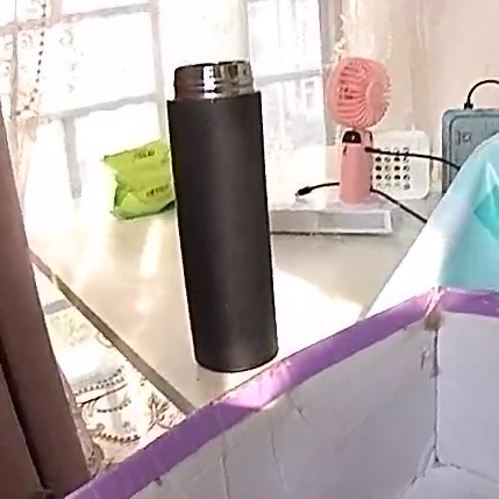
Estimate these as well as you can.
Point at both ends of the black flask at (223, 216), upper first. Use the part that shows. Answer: (218, 61) and (233, 371)
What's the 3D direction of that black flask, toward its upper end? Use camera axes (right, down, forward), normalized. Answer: x=-0.05, y=-0.95, z=-0.30
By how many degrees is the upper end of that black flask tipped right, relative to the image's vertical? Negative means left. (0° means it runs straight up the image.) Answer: -3
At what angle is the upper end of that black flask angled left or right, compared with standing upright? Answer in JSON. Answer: {"direction": "right", "degrees": 4}
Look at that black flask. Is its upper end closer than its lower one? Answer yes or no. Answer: Yes.
